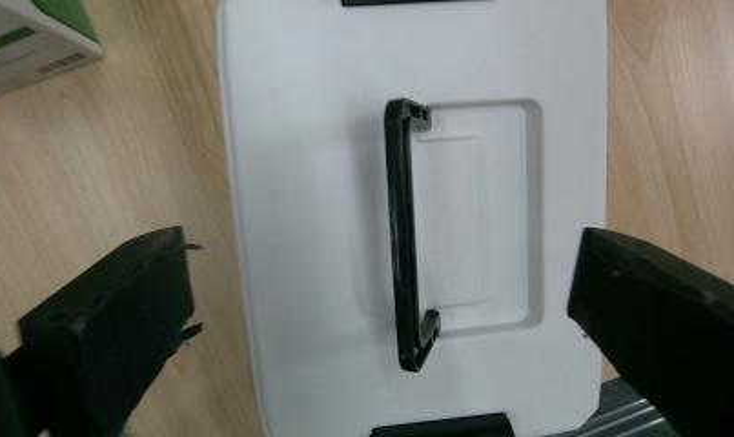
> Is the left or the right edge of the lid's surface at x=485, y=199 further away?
The right edge.
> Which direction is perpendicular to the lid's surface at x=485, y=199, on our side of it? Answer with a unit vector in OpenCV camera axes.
[0.13, 0.13, -0.98]
